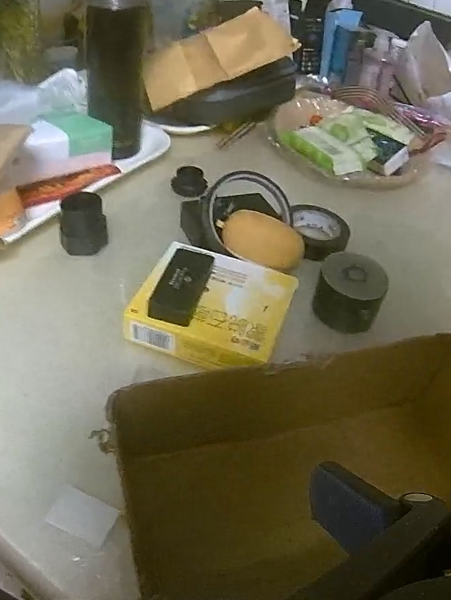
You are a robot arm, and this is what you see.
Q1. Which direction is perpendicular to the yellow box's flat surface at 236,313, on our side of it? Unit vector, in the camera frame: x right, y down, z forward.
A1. [0.13, -0.72, -0.68]

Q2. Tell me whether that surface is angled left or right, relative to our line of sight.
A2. right

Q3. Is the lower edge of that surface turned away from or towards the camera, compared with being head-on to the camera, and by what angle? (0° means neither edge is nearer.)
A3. towards the camera by 46°

